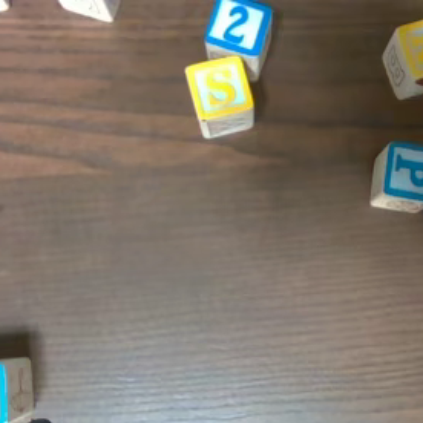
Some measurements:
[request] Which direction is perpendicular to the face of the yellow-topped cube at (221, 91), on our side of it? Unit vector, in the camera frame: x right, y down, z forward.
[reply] [-0.09, -0.13, -0.99]
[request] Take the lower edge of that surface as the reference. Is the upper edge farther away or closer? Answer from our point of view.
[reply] farther away
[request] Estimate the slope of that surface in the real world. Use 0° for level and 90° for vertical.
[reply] 4°
